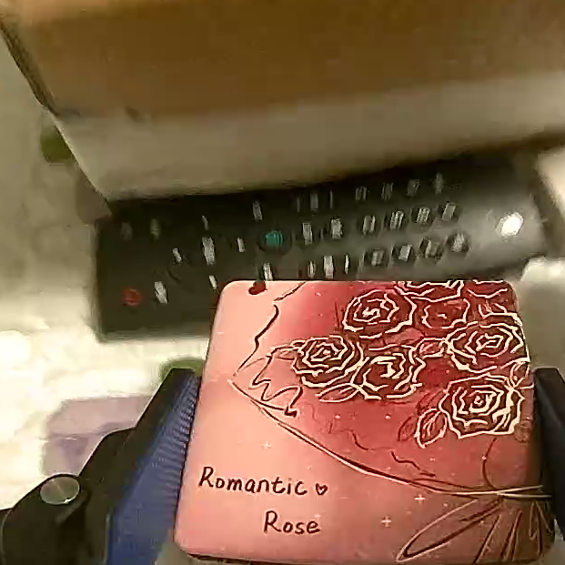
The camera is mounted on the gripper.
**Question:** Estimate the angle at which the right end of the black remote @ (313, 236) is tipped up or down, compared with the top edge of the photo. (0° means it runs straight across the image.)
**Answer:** up by 10 deg

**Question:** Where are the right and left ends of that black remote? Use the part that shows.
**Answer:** (539, 198) and (89, 275)

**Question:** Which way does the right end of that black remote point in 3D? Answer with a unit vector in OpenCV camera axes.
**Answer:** [0.98, -0.17, 0.02]

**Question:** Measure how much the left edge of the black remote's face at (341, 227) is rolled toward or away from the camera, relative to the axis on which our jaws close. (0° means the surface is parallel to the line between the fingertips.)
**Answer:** toward the camera by 4 deg

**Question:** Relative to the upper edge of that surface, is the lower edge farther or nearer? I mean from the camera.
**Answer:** nearer

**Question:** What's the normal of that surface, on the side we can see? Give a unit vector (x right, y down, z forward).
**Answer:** [-0.04, -0.39, -0.92]

